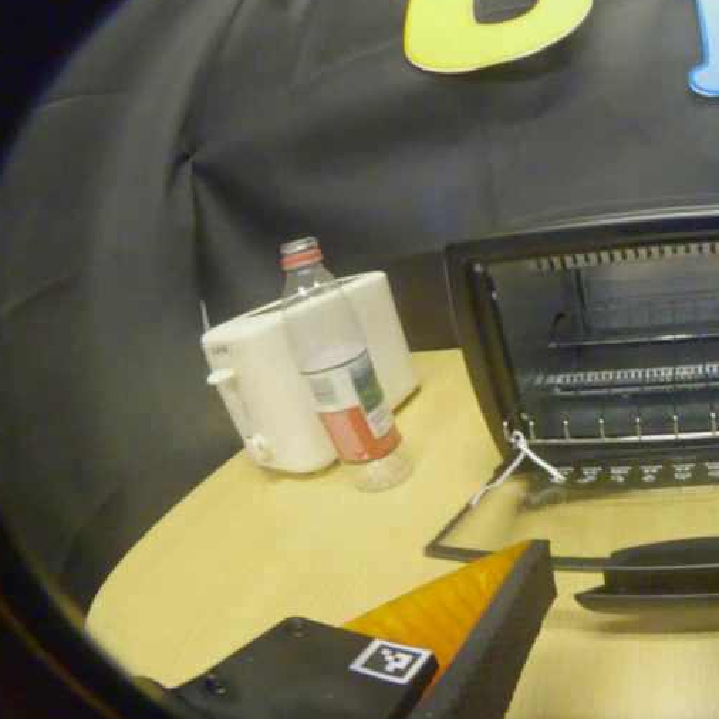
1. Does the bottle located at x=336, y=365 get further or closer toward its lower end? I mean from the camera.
further
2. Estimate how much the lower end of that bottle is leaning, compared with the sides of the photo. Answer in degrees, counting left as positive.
-20
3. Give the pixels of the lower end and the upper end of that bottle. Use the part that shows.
x=391, y=486 and x=299, y=239
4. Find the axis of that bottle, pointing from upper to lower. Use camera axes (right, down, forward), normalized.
x=0.32, y=0.93, z=0.18
